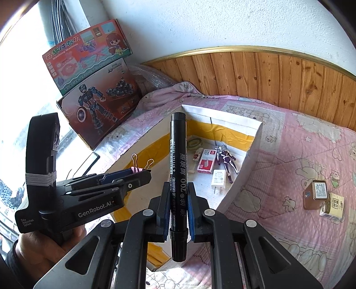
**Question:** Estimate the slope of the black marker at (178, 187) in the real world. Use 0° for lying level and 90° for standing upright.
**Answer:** 32 degrees

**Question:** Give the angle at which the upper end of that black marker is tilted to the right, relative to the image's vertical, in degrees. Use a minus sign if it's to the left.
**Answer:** -1

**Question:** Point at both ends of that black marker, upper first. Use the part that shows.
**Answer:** (177, 112) and (179, 261)

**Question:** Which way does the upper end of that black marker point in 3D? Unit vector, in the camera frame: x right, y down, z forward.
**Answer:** x=-0.01, y=-0.97, z=0.22

